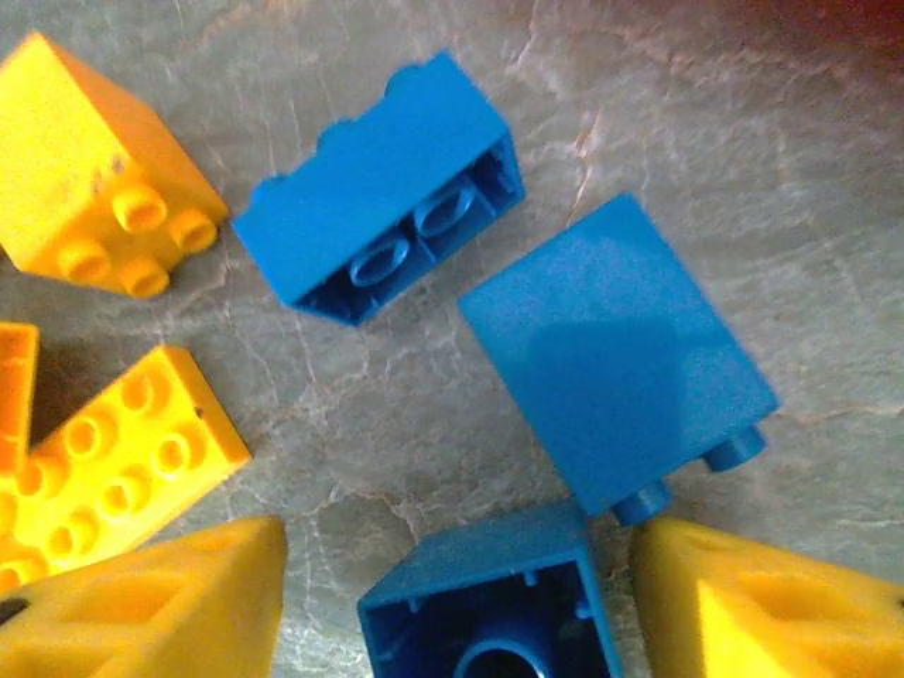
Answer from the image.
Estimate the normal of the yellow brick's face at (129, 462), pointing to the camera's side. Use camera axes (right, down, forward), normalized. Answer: x=-0.22, y=-0.12, z=-0.97
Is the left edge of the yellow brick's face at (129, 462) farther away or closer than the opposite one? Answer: Farther away.
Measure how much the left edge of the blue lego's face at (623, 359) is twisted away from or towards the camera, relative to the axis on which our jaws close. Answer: Away from the camera by 11°.
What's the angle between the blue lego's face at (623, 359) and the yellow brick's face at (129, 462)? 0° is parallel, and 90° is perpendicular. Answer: 1°.
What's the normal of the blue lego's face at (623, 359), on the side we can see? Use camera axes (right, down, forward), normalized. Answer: x=-0.20, y=-0.10, z=-0.97
